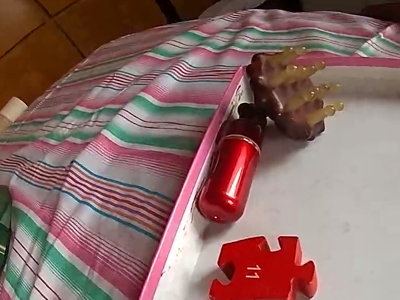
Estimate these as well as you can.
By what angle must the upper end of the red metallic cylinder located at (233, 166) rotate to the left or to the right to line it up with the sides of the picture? Turn it to the left by 16°
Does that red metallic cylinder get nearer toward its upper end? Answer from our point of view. No
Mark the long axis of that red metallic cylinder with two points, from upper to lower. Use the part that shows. (249, 111) and (217, 222)
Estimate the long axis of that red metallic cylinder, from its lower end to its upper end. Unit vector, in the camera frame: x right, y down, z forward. x=0.27, y=-0.73, z=0.63
